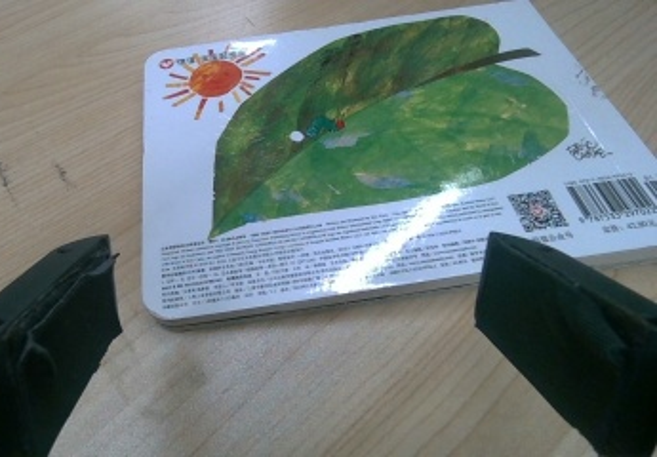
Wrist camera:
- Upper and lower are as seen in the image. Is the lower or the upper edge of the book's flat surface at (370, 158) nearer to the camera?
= Lower
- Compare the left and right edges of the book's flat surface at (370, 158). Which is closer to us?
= Left
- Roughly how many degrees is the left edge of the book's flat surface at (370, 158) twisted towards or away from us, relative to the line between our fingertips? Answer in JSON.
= {"direction": "away", "degrees": 4}
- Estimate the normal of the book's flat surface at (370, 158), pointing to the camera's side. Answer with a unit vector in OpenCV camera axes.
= x=0.09, y=-0.48, z=-0.87
